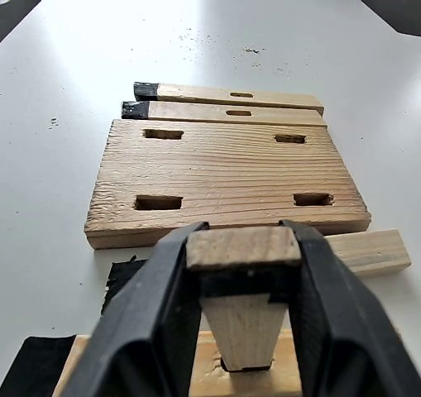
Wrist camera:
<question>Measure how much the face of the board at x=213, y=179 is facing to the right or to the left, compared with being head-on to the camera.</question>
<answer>to the right by 2 deg</answer>
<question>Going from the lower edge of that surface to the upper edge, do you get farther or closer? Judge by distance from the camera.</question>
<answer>farther</answer>
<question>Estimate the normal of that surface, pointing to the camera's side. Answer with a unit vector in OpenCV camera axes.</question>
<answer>x=0.01, y=-0.62, z=-0.78</answer>
